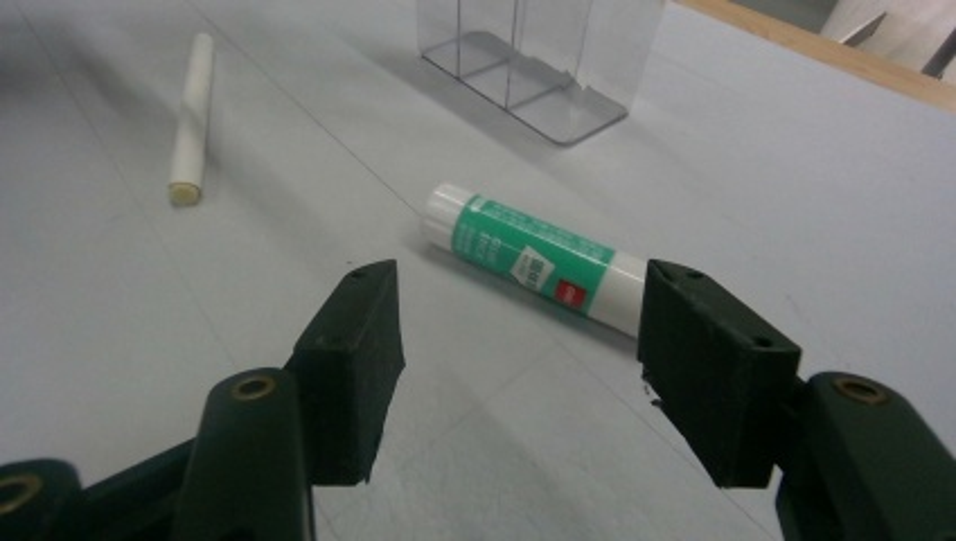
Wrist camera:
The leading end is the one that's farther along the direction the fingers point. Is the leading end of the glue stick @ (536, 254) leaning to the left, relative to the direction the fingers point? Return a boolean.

True

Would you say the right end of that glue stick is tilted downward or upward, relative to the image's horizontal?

Down

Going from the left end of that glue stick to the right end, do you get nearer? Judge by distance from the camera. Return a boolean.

True

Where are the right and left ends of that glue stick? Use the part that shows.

(650, 307) and (426, 204)

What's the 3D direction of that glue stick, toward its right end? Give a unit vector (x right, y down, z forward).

[0.86, 0.42, -0.29]

